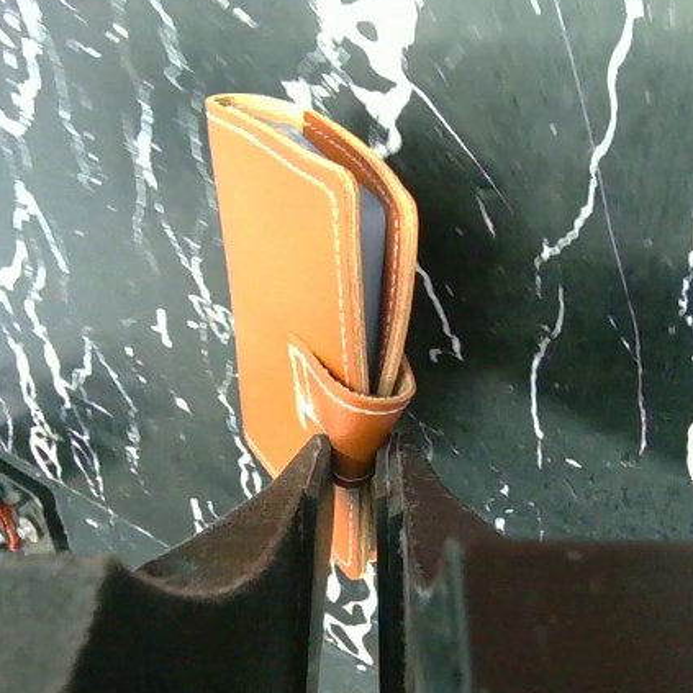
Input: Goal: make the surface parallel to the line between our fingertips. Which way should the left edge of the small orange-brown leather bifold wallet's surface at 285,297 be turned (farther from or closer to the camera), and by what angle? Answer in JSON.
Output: {"turn": "closer", "degrees": 55}
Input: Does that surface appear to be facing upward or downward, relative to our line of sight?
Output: Down
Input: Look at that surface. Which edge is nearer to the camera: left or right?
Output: Right
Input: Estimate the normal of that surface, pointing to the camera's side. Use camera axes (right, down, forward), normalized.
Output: x=-0.84, y=0.27, z=-0.46
